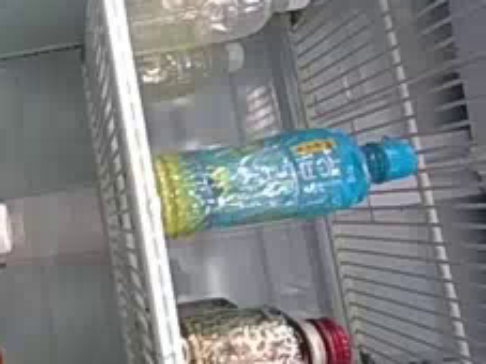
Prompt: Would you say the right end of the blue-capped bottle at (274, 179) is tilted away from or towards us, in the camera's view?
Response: Away

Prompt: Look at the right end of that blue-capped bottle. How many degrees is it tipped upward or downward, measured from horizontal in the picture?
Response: Up by 9°

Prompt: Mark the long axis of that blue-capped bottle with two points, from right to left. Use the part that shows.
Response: (416, 156) and (159, 198)

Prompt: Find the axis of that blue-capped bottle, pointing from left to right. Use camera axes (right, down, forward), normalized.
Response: (0.91, -0.16, 0.38)

